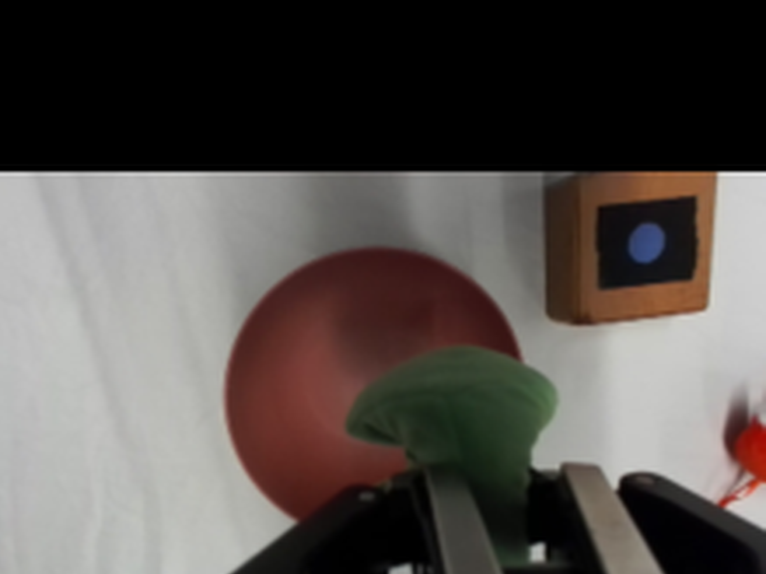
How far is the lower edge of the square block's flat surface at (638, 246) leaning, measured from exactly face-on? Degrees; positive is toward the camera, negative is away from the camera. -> 3
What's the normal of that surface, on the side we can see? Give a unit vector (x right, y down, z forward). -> [0.06, -0.01, -1.00]
